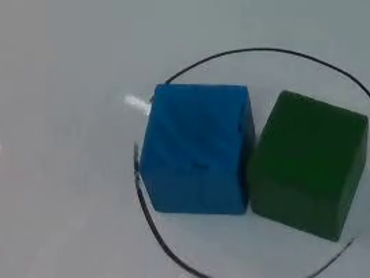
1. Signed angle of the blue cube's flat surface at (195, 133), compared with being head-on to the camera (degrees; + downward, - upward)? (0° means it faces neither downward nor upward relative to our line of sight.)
-29
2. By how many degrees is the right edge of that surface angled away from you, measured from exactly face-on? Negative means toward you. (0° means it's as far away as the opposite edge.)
-10
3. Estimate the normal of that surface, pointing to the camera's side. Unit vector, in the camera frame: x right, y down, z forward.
[-0.17, -0.47, -0.87]
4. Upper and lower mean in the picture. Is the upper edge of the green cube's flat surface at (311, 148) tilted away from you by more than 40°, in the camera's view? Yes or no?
no
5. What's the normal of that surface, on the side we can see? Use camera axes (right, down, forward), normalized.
[-0.14, -0.45, -0.88]
